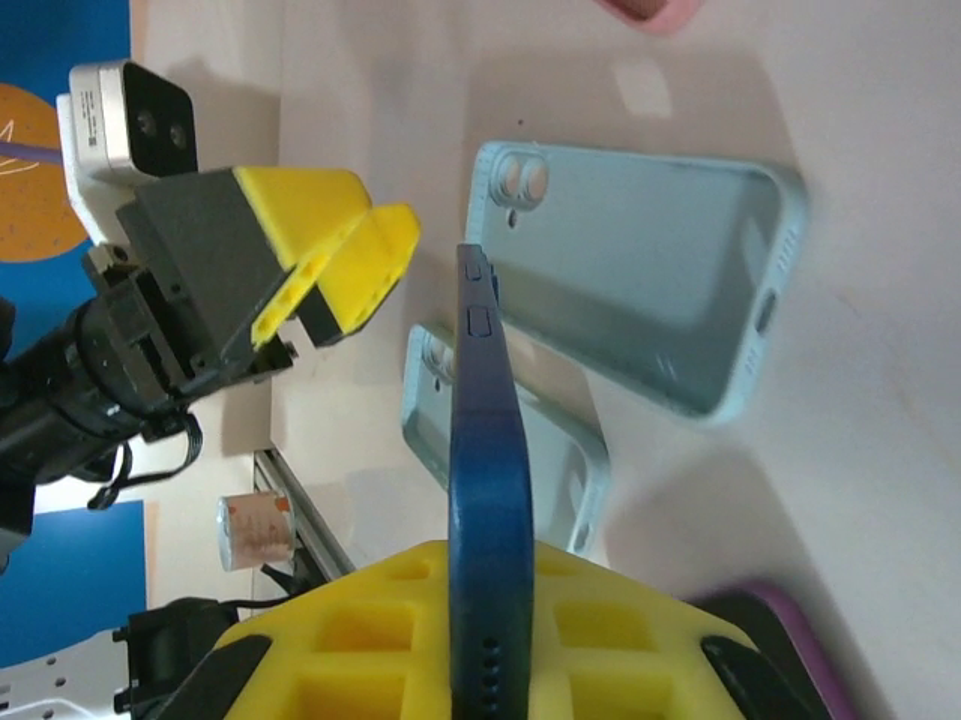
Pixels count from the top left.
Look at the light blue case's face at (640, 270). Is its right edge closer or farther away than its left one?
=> Closer
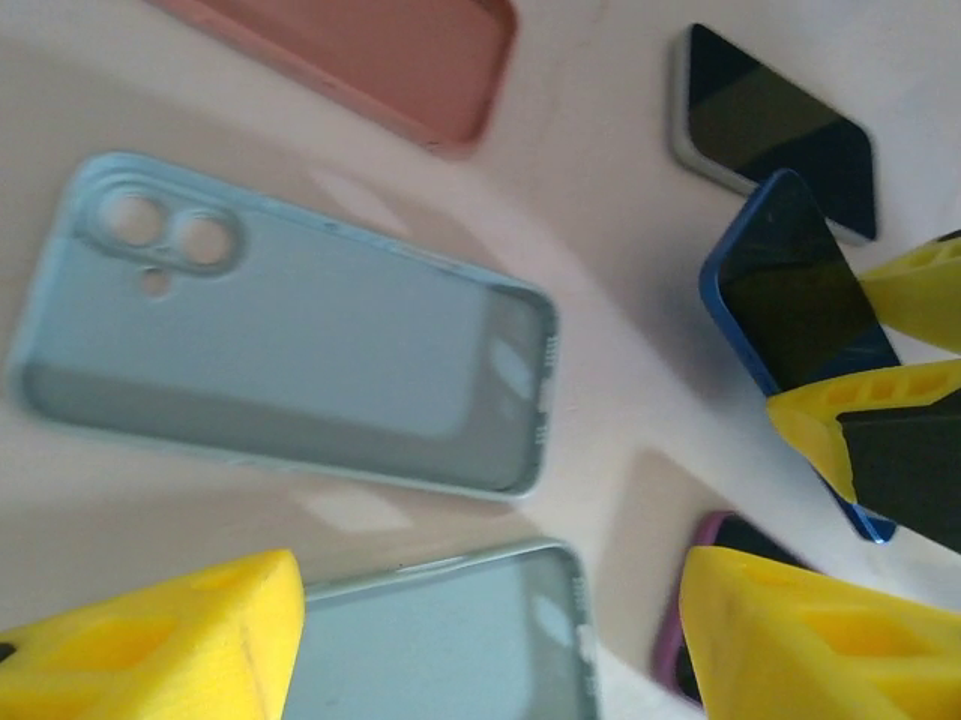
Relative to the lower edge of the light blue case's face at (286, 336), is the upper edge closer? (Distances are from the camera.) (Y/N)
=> N
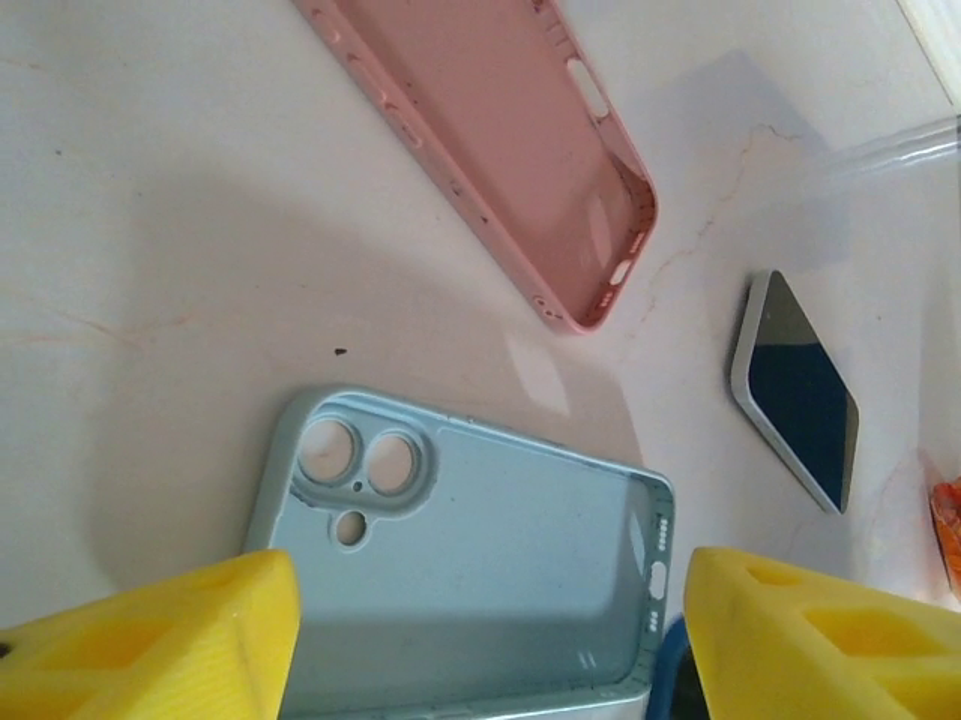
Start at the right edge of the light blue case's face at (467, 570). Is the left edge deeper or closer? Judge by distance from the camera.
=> Closer
